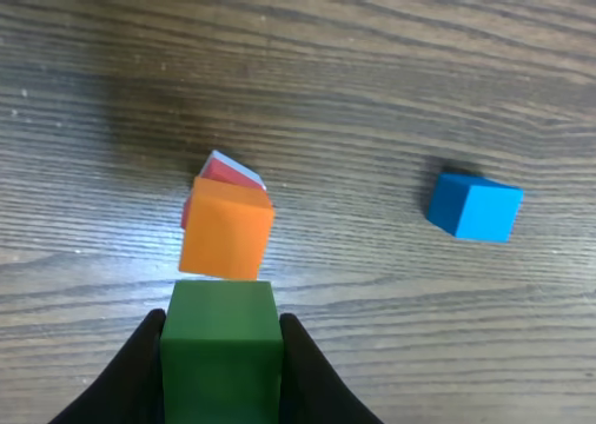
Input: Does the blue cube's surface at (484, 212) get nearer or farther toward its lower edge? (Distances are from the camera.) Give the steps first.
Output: Normal (right, down, forward): [0.21, 0.30, -0.93]
Result: Farther.
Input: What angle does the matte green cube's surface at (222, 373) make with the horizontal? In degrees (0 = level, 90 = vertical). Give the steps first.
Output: Normal (right, down, forward): [0.19, 0.21, -0.96]
Up: [0.23, 0.30, -0.93]
Result: 6°.
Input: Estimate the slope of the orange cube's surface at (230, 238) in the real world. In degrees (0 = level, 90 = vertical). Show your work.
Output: Normal (right, down, forward): [0.21, 0.26, -0.94]
Up: [0.23, 0.30, -0.93]
Result: 3°.
